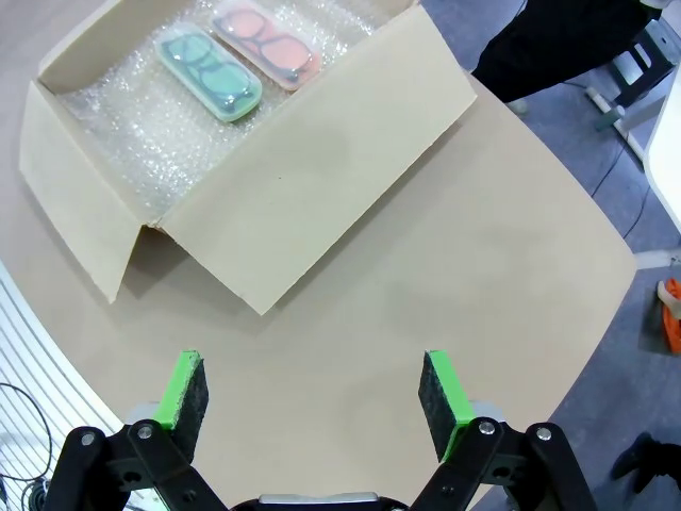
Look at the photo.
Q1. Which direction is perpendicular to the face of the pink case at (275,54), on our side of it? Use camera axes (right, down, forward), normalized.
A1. x=0.10, y=-0.11, z=-0.99

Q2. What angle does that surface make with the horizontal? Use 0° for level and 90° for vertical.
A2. 1 degree

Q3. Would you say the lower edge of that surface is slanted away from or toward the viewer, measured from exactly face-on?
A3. toward

